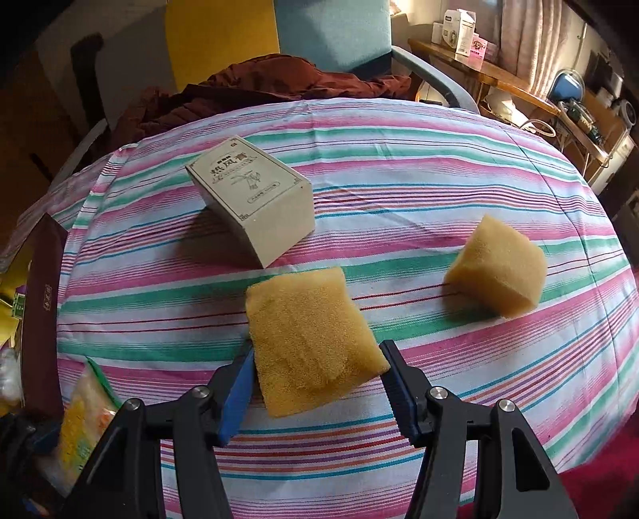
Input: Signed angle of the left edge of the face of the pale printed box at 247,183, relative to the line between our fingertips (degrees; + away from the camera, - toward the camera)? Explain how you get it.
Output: Normal (right, down, forward): x=-0.03, y=-0.49, z=-0.87
Line between the fingertips: x=1.00, y=0.00, z=0.01
Result: 2
